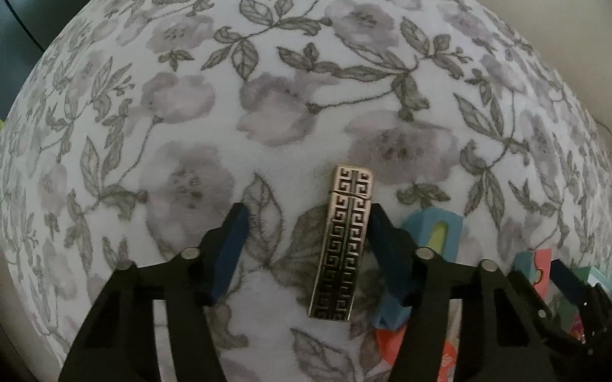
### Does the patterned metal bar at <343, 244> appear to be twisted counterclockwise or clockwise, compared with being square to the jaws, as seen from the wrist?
clockwise

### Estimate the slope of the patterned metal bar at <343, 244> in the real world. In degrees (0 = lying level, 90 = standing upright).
0 deg

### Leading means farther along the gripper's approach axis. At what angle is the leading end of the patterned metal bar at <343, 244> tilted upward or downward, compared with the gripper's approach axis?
53 deg upward

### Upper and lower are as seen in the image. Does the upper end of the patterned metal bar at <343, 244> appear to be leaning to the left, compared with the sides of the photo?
no

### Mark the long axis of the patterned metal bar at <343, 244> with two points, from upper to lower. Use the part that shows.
<354, 166> and <328, 321>

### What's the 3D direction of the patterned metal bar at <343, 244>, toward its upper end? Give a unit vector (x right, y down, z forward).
(0.18, -0.96, 0.20)

